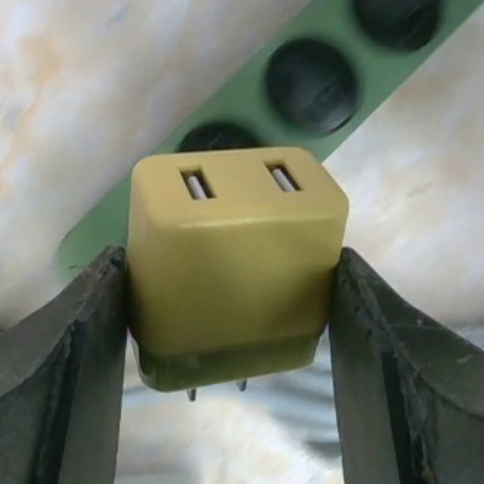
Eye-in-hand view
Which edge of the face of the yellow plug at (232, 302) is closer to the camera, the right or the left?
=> the left edge
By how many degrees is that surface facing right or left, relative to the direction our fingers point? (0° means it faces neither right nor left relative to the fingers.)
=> 15° right
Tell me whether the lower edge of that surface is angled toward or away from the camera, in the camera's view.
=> away from the camera
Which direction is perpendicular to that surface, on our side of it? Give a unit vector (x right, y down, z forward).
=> [0.25, 0.58, -0.77]
